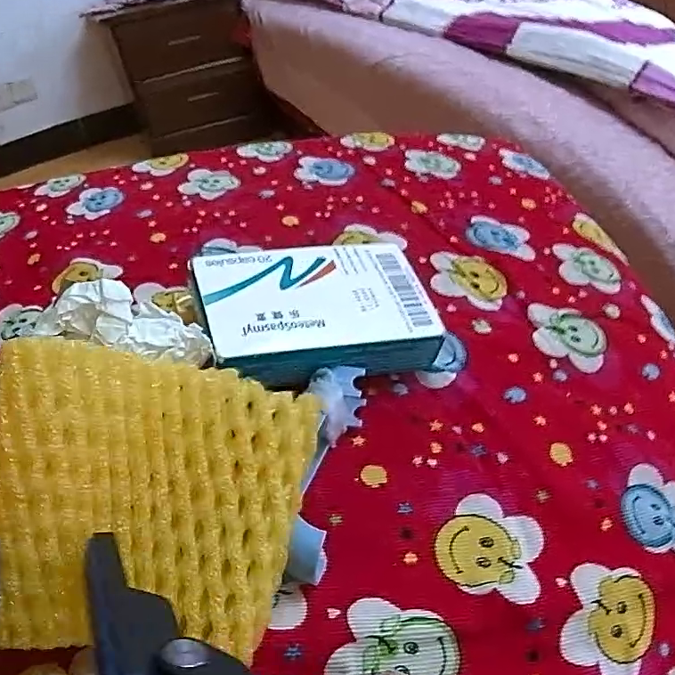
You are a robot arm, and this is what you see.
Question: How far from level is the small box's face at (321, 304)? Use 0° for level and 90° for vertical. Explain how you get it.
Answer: Normal (right, down, forward): (0.21, -0.63, -0.75)
Up: (0.01, -0.74, -0.67)
Result: 14 degrees.

